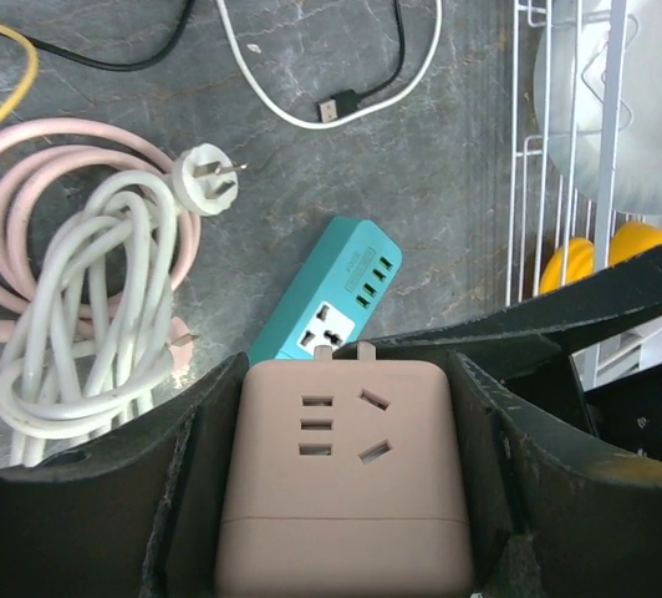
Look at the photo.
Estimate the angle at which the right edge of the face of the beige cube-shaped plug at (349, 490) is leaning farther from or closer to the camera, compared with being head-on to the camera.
1 deg closer to the camera

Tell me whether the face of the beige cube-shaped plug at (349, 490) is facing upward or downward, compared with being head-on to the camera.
Upward

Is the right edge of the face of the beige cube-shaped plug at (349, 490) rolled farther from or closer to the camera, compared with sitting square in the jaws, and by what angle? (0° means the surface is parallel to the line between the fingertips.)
0 deg

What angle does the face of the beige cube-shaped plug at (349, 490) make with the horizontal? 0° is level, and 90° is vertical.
65 deg

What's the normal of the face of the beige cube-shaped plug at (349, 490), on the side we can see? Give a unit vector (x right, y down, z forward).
x=-0.05, y=-0.67, z=-0.74

